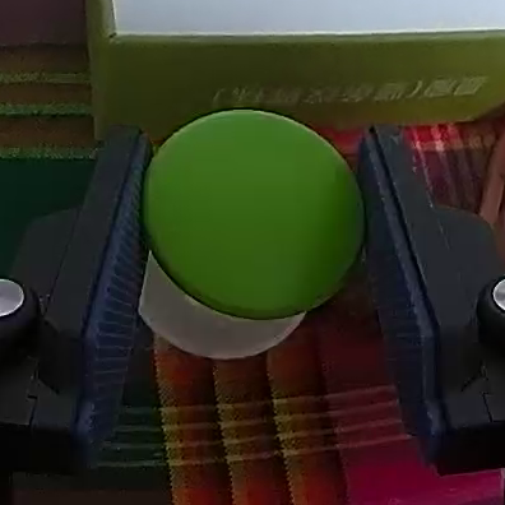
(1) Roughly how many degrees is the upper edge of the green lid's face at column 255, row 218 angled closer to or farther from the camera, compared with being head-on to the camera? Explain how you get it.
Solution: Normal (right, down, forward): [0.19, -0.24, -0.95]
Result: 17 degrees farther from the camera
